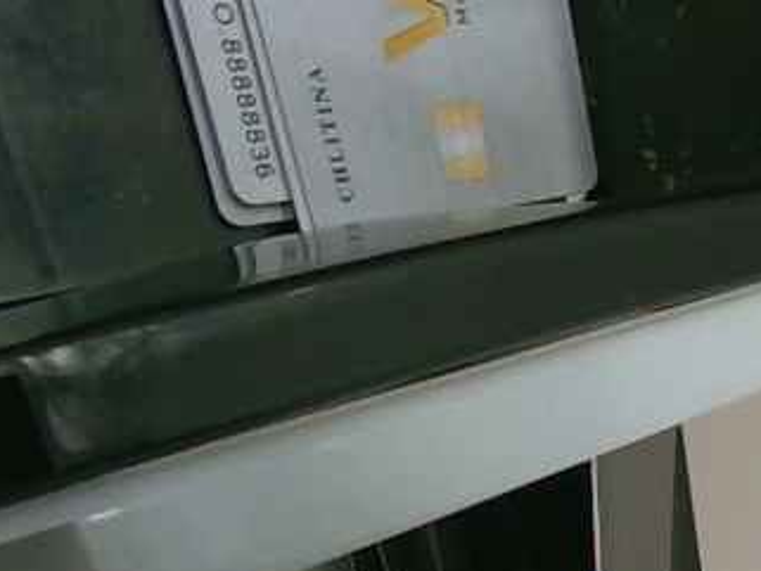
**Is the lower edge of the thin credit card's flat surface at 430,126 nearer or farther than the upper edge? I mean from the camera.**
nearer

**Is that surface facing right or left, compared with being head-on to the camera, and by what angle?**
30° right

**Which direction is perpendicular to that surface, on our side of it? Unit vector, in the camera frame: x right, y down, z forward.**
[0.45, -0.07, -0.89]

